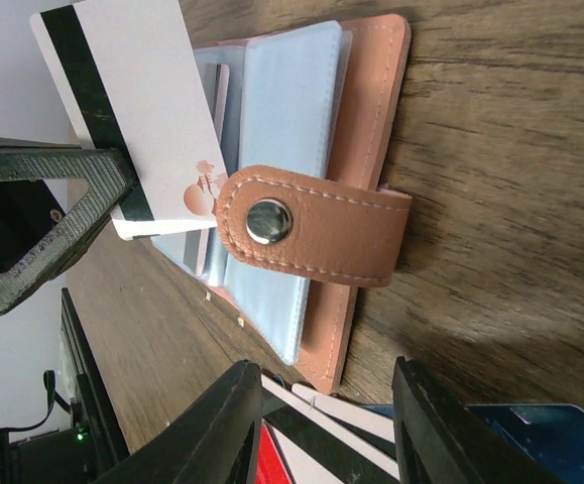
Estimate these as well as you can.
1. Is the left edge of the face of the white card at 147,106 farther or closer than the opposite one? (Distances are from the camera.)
farther
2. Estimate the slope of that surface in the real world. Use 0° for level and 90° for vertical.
51°
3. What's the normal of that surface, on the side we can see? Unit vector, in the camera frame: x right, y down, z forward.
(-0.10, 0.34, -0.93)
